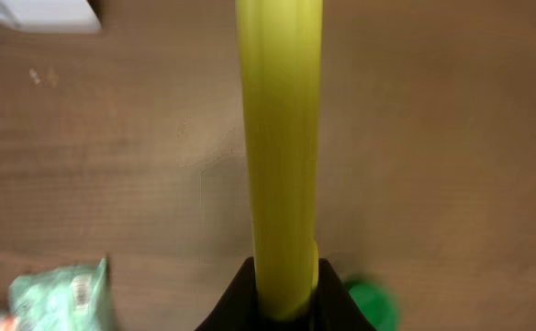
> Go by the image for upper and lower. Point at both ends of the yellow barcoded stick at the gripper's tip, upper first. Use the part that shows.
(276, 0) and (286, 320)
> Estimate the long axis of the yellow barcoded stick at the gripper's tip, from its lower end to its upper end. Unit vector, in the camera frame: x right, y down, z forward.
x=-0.04, y=-0.94, z=-0.35
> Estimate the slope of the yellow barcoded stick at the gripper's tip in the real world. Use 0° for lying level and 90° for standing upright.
19 deg
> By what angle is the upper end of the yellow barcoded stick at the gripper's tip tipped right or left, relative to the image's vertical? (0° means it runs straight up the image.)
2 deg left
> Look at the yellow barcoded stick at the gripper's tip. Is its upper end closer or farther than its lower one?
Closer
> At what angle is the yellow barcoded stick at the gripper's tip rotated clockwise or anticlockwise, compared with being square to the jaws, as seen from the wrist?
1 deg anticlockwise
